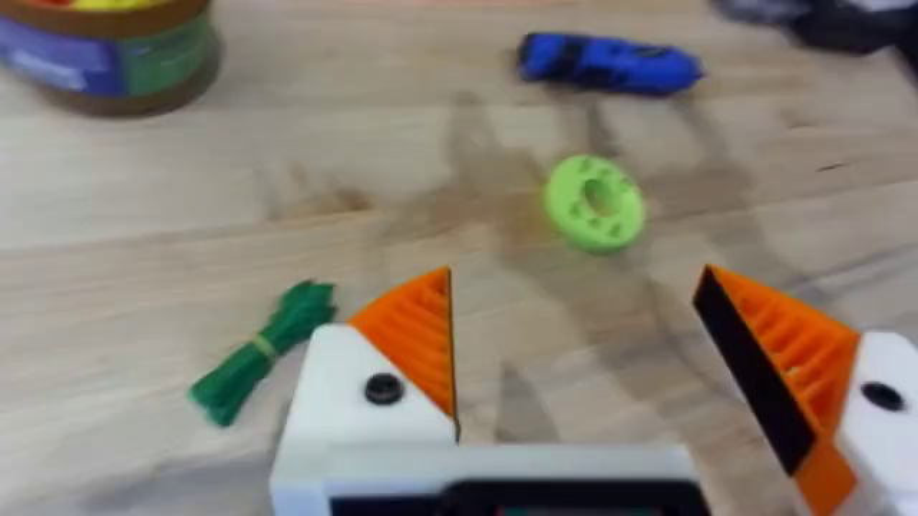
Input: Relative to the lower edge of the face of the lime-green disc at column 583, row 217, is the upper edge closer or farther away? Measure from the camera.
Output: Farther away
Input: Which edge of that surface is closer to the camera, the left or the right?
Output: The left edge
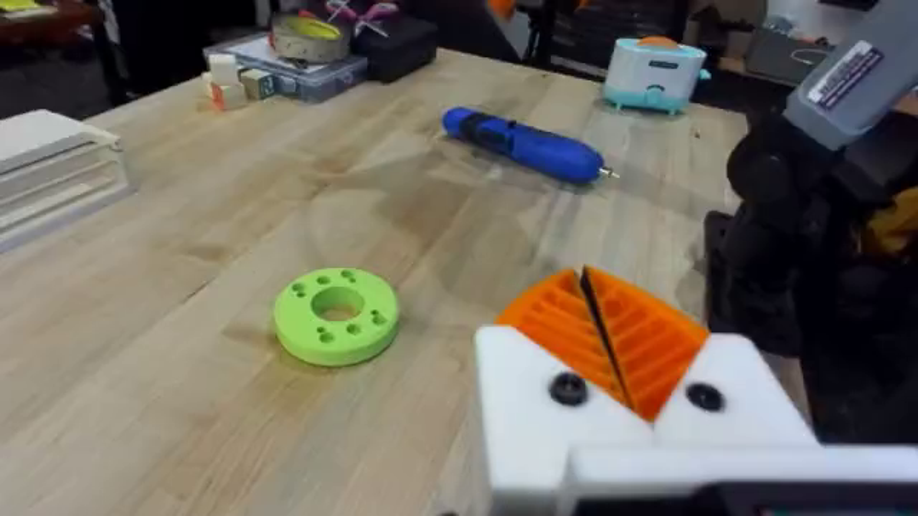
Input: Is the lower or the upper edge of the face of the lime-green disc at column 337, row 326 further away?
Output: The upper edge
